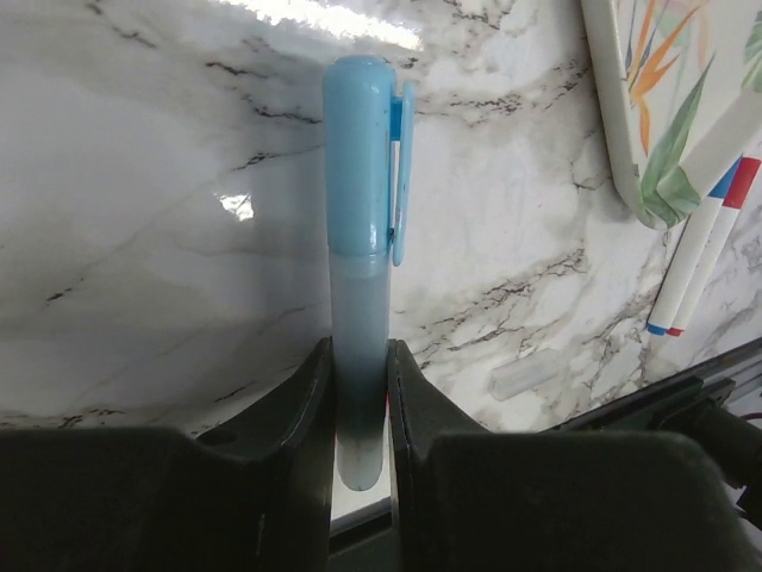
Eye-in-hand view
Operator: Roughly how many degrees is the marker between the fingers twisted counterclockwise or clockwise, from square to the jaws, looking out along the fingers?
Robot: 3° CW.
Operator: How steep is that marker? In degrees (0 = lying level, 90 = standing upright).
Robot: 0°.
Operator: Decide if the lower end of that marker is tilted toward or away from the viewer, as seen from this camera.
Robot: Away.
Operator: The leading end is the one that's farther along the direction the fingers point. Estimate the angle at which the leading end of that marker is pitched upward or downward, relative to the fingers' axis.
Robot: 68° up.
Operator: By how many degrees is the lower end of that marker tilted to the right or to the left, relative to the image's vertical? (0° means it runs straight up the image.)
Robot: 2° left.
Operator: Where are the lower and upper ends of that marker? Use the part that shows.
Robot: 356,490 and 371,56
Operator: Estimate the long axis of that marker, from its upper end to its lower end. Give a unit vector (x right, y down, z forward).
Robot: x=-0.05, y=0.89, z=0.46
